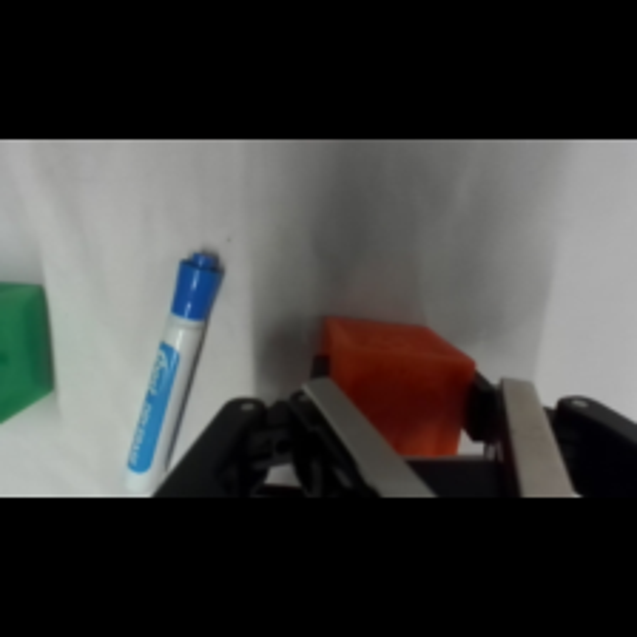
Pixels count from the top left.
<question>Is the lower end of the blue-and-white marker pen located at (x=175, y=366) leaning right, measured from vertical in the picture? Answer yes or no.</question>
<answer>No.</answer>
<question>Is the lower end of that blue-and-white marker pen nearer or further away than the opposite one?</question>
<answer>Further away.</answer>
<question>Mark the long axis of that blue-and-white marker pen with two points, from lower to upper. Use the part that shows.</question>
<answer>(x=138, y=493) and (x=207, y=255)</answer>
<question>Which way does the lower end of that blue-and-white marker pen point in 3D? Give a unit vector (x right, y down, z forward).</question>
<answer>[-0.33, 0.93, 0.16]</answer>
